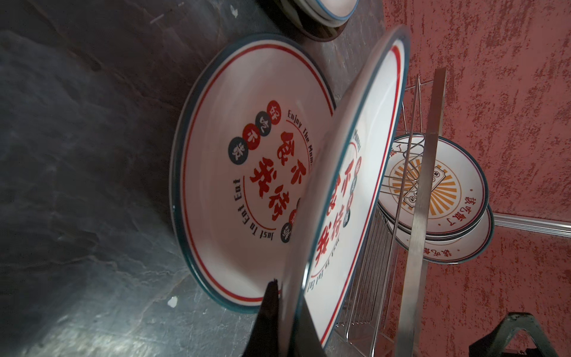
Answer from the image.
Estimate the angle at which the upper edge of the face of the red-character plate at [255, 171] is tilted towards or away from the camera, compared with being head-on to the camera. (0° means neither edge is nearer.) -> 6 deg towards
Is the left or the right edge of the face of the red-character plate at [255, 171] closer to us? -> Left
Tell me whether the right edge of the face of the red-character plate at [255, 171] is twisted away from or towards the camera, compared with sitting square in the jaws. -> Away
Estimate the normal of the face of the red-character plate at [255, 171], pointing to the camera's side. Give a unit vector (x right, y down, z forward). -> [0.80, 0.09, -0.60]
